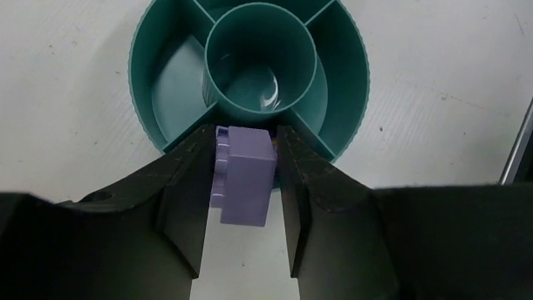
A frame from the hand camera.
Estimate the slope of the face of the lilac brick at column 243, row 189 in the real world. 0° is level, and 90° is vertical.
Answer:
28°
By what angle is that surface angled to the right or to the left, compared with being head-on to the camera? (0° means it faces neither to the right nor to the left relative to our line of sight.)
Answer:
to the right by 2°
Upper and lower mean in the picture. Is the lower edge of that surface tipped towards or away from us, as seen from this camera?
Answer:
away from us
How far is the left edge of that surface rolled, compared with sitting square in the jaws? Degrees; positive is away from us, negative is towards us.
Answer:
-4
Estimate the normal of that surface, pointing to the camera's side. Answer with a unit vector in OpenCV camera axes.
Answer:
(0.09, 0.44, -0.89)
